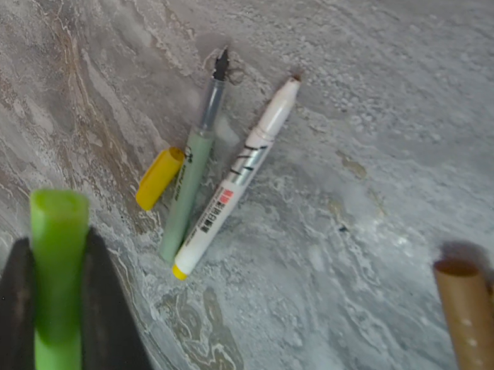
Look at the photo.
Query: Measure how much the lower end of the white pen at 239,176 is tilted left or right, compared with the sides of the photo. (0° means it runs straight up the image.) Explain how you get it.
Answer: Ends: lower 177,277; upper 299,77
Result: 31 degrees left.
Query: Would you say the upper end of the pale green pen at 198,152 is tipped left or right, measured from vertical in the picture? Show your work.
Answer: Ends: upper 228,49; lower 166,262
Result: Right.
